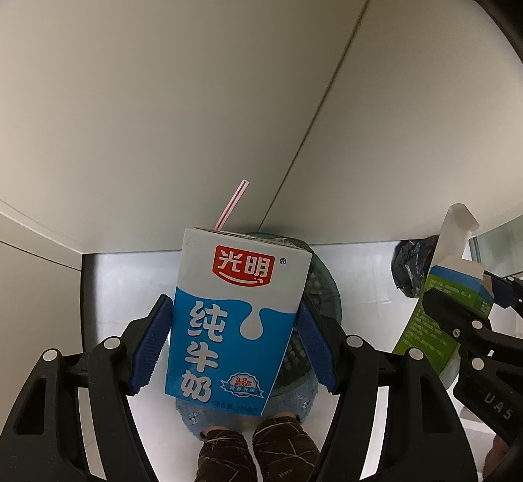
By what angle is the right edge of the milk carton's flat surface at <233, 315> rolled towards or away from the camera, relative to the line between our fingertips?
5° towards

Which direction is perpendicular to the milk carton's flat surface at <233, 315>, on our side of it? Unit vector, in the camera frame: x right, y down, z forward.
x=0.05, y=-0.08, z=-1.00

